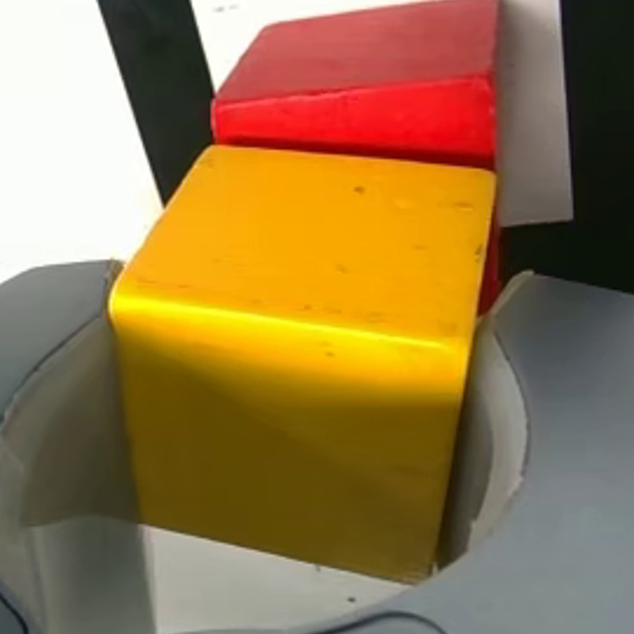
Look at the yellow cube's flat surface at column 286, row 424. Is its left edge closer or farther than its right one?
farther

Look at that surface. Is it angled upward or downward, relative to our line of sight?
down

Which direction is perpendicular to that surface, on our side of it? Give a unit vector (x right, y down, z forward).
x=-0.21, y=0.50, z=-0.84

